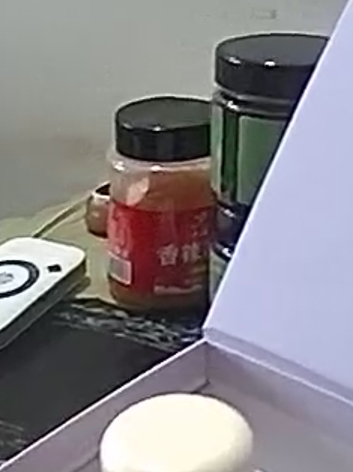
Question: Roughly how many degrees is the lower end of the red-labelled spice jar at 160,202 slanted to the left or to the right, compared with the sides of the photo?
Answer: left by 2°

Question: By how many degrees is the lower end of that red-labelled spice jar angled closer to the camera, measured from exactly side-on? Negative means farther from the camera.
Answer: -18

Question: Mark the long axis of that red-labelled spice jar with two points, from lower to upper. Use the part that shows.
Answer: 158,308 and 164,97

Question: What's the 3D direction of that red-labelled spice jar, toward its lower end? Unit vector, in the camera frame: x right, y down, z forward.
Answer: x=-0.01, y=0.94, z=0.33

